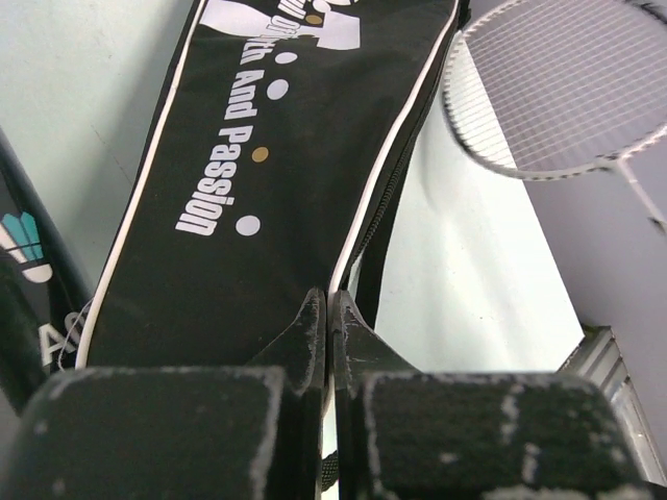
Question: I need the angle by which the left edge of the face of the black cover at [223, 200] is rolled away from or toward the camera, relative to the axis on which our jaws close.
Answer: 5 degrees away.

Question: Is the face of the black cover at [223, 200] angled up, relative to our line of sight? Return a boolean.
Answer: True

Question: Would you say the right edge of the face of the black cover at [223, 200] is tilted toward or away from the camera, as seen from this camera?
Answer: Toward.

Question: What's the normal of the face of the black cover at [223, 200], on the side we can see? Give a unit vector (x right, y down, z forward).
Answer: (-0.11, -0.45, -0.89)

